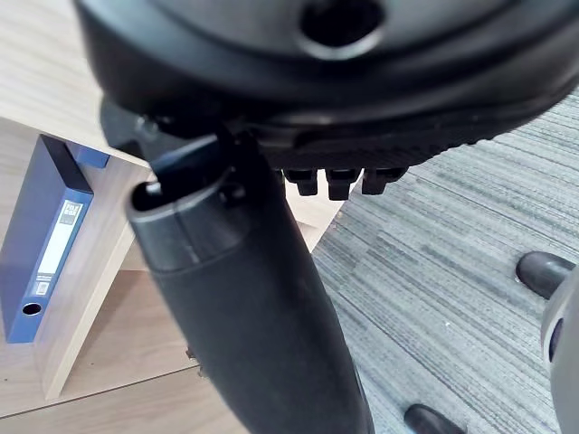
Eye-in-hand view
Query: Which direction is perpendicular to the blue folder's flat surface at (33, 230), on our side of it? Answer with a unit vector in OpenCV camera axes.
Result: x=-0.55, y=-0.15, z=-0.82
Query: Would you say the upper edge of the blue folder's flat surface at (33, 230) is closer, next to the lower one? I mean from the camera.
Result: no
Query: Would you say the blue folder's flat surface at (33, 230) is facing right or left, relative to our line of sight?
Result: left
